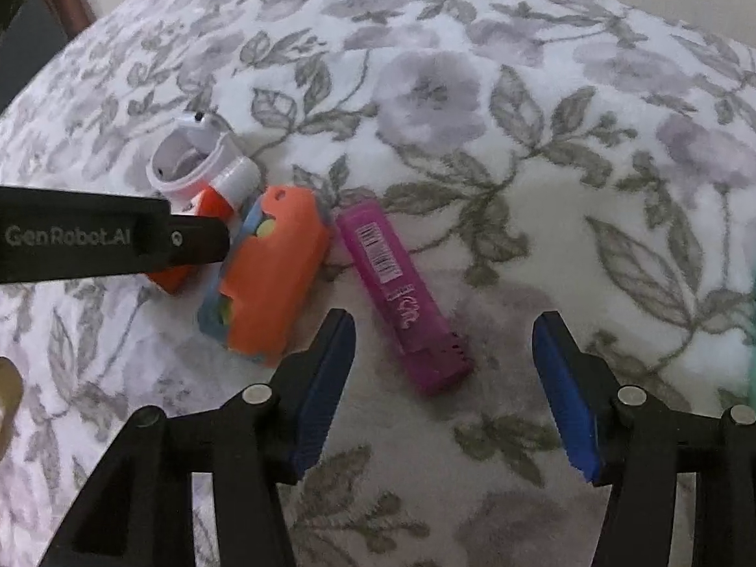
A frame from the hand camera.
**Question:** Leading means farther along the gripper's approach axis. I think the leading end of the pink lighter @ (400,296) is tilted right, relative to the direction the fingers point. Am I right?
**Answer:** No

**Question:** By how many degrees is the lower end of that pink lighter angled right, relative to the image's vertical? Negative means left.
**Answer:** 28

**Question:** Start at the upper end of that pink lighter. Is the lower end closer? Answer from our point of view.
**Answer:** Yes

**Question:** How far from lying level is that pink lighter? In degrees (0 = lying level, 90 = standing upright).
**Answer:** 1°

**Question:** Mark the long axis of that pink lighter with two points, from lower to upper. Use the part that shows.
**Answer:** (449,386) and (354,205)

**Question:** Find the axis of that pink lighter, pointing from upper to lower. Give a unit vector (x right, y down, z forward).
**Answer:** x=0.40, y=0.81, z=-0.43

